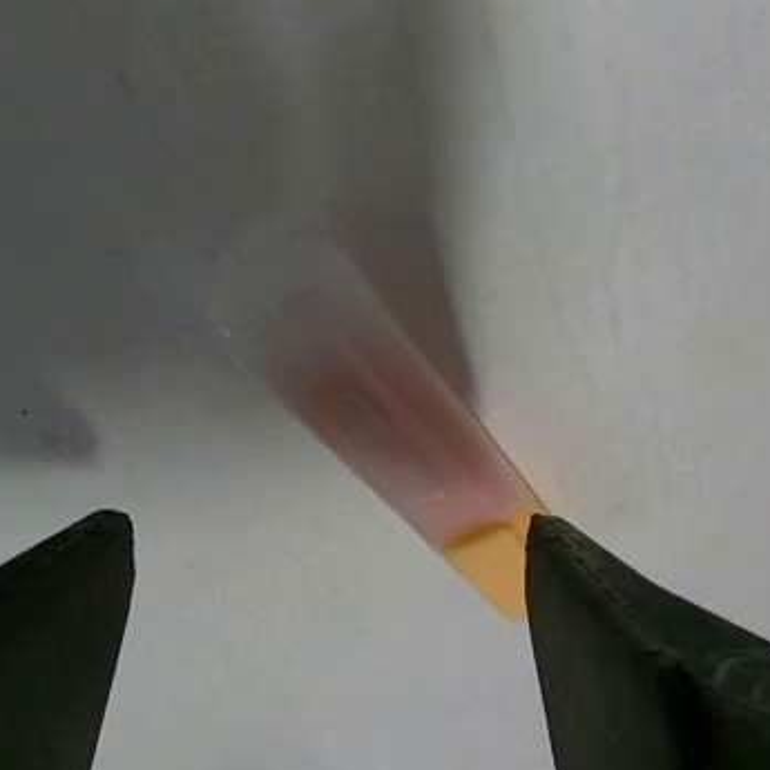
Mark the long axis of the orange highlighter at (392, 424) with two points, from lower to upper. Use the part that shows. (550, 591) and (236, 258)
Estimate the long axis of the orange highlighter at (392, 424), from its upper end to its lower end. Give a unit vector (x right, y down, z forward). (0.52, 0.57, 0.63)
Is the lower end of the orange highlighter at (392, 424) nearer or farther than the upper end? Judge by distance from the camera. Farther.
